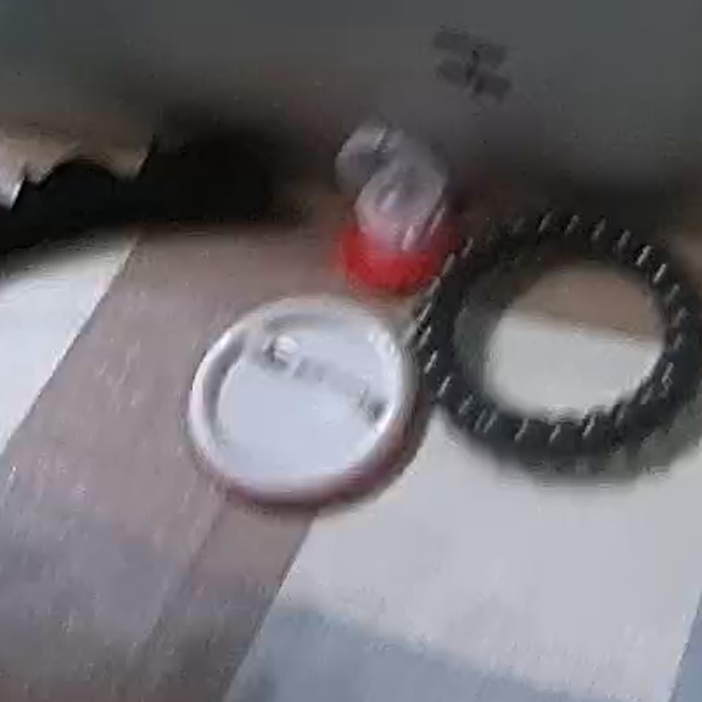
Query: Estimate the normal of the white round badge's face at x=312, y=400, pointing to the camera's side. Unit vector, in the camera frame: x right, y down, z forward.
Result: [-0.23, -0.51, -0.83]
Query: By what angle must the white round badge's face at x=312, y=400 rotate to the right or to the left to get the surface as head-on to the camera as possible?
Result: Turn it to the right by 17 degrees
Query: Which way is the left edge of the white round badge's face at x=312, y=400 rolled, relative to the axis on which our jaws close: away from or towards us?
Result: Away from us
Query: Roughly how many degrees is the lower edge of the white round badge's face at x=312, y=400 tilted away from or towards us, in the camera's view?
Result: Towards us by 29 degrees
